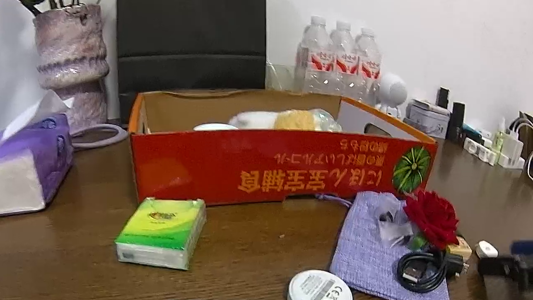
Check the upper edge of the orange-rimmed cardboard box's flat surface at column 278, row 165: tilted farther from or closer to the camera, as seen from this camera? Closer
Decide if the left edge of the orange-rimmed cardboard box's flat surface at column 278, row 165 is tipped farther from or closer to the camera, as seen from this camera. Closer
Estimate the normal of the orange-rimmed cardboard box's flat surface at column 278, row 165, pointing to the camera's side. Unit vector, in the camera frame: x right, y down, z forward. (0.31, 0.39, -0.86)
